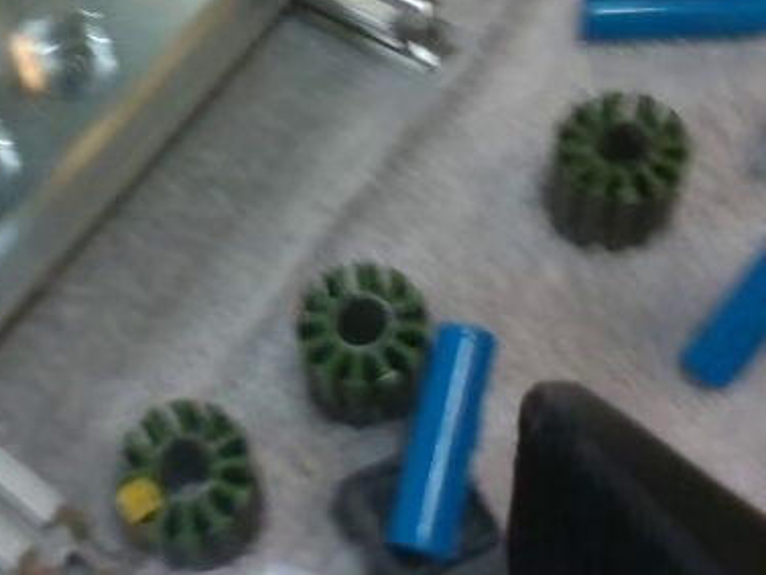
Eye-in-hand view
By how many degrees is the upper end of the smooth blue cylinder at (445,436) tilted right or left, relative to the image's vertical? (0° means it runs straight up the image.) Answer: right by 12 deg
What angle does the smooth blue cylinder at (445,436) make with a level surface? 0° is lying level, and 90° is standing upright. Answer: 9 deg
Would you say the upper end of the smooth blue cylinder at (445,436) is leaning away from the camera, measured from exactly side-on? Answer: yep
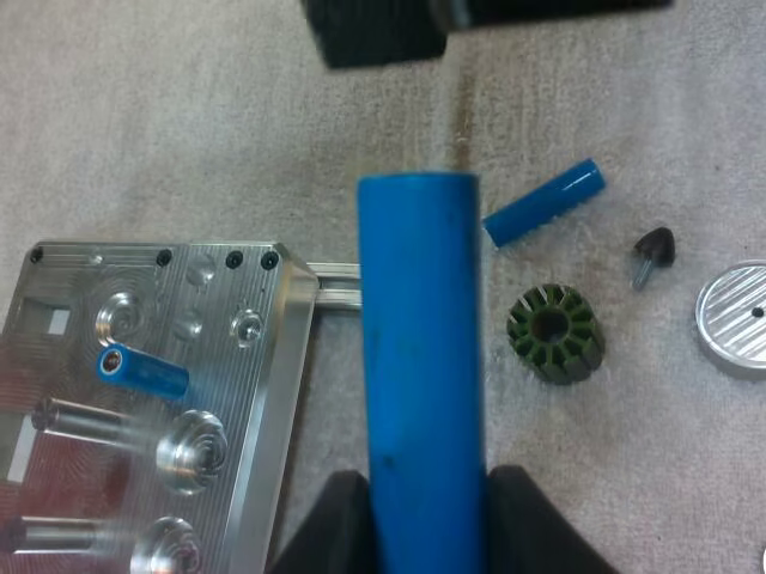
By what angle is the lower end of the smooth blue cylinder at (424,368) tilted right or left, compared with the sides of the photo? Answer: right by 2 deg
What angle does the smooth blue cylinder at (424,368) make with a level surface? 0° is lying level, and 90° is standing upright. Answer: 23 deg
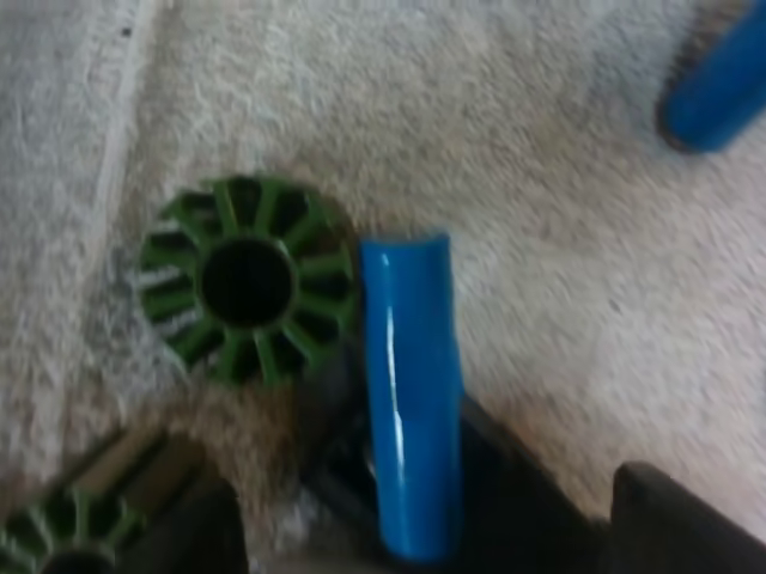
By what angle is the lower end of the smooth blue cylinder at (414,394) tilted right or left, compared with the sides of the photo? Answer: right by 2 deg
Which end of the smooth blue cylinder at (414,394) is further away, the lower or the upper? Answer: lower
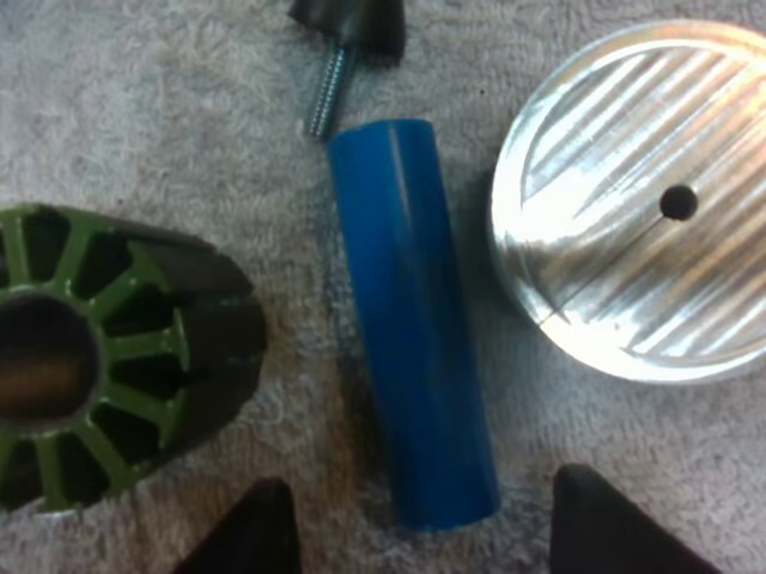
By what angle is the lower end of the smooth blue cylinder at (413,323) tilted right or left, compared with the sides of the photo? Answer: right by 10 deg
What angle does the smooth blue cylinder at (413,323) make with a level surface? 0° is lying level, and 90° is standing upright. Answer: 2 deg
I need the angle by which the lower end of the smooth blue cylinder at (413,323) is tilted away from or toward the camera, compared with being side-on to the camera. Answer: away by 5 deg
